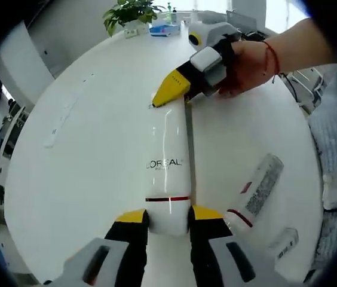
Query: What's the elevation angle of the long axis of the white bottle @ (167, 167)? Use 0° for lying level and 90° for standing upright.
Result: 7°
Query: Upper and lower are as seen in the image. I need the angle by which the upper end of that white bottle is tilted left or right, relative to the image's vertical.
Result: 2° left
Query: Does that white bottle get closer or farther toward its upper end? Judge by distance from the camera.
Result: Farther
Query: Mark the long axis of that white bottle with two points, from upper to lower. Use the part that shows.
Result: (165, 99) and (170, 235)
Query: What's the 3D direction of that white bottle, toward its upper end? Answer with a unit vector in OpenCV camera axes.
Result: (-0.04, -0.92, 0.39)
